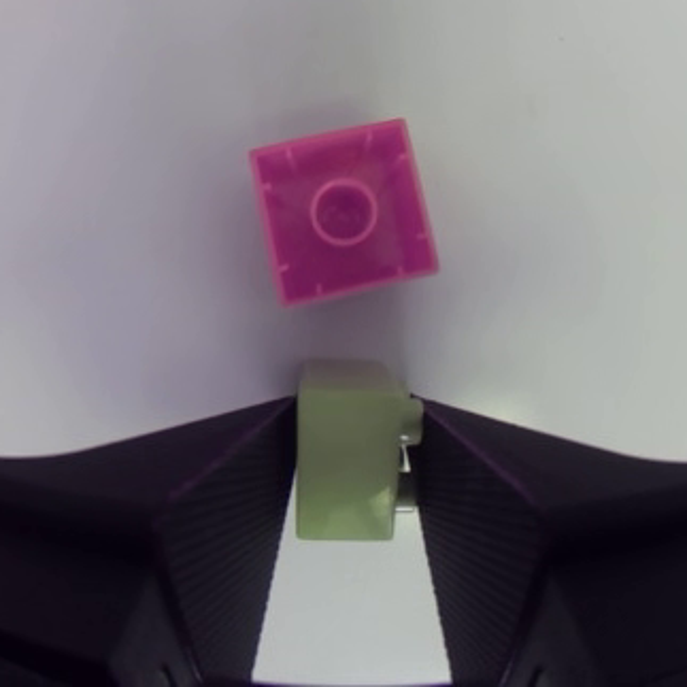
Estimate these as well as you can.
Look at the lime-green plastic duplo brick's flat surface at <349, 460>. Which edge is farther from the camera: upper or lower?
Lower.
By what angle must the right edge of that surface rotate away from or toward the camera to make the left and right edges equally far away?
Turn it 1 degree toward the camera.
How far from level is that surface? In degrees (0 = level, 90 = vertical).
4 degrees.
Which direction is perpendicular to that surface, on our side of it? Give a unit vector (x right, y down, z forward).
[0.00, 0.22, -0.97]
